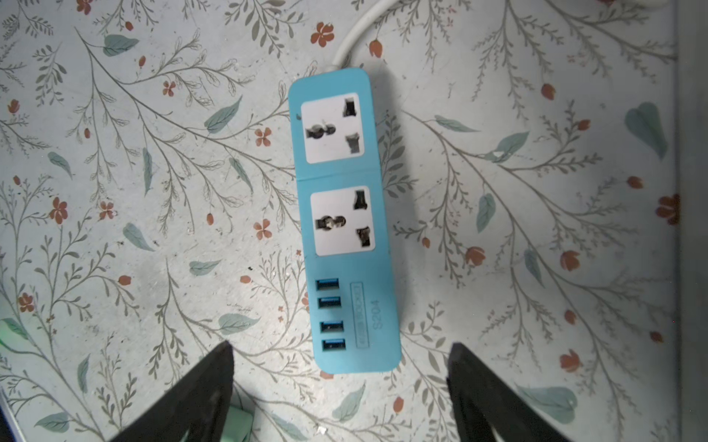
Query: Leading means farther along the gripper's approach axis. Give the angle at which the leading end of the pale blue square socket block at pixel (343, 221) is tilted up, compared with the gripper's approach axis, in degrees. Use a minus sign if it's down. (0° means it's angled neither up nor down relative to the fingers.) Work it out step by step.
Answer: Ends: upper (327, 71); lower (358, 374)
Axis, lower to upper (right, down, forward): x=-0.11, y=-0.99, z=0.01
Fingers: x=-0.06, y=-0.47, z=0.88
Result: 61
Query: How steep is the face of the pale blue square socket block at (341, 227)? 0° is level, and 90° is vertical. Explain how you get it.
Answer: Normal (right, down, forward): x=-0.09, y=-0.01, z=-1.00
Up: x=-0.10, y=-0.01, z=-1.00
Result: 0°.
